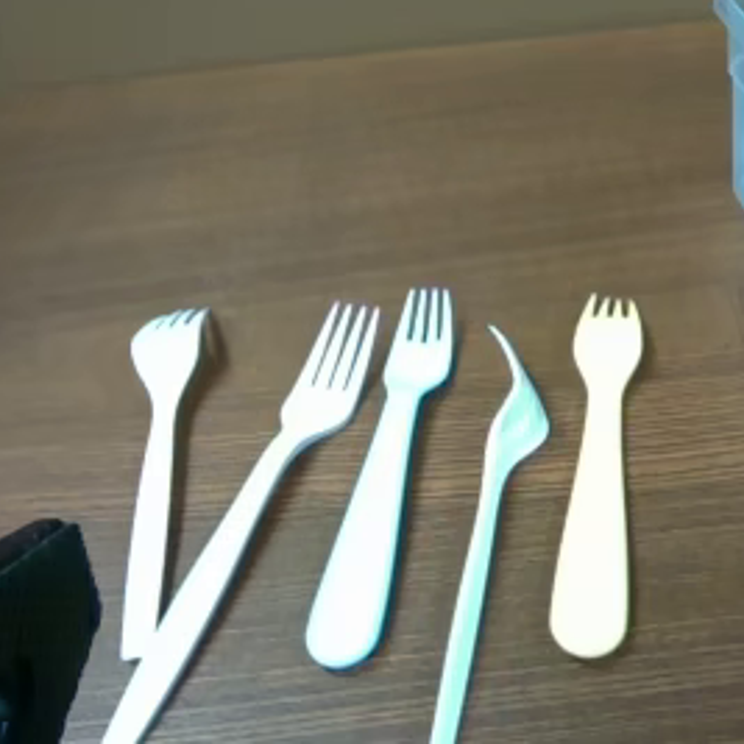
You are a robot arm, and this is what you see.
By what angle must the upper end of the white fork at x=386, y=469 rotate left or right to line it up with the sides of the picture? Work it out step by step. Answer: Ends: upper x=436, y=289; lower x=331, y=668
Result: turn it left by 15°
